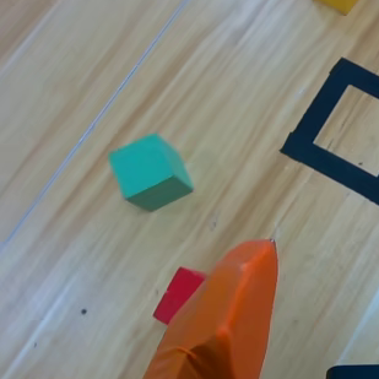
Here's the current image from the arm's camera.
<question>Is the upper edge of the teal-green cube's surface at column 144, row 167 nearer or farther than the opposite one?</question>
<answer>farther</answer>
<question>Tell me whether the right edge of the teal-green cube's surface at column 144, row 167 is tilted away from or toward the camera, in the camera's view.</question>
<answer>toward</answer>
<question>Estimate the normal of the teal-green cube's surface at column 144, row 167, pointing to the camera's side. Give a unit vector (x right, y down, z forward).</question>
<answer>(-0.37, -0.29, -0.88)</answer>
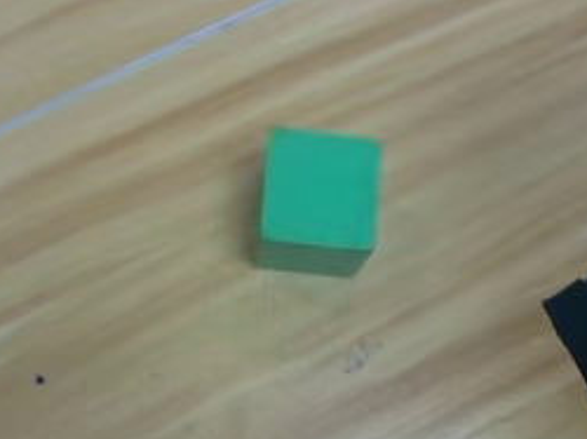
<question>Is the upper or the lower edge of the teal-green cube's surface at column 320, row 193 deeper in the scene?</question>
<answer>upper</answer>
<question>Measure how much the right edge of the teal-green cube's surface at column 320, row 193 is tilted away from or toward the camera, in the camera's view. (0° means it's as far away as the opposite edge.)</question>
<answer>away by 8 deg</answer>
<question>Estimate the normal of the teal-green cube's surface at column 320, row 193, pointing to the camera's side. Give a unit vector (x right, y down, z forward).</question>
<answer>(0.10, -0.29, -0.95)</answer>
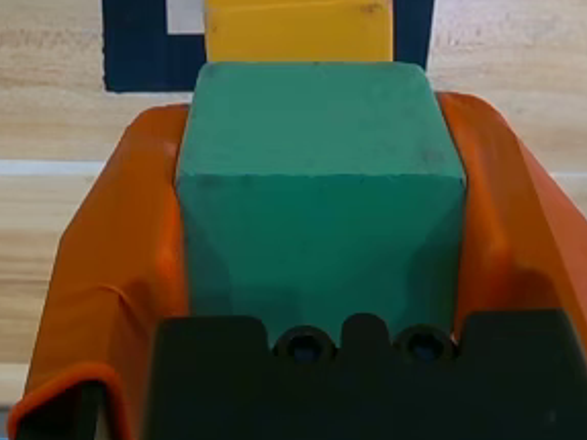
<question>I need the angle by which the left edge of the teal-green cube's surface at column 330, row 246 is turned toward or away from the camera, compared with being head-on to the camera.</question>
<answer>toward by 4 deg</answer>
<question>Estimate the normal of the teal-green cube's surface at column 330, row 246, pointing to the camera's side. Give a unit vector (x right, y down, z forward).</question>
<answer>(0.02, 0.52, -0.85)</answer>
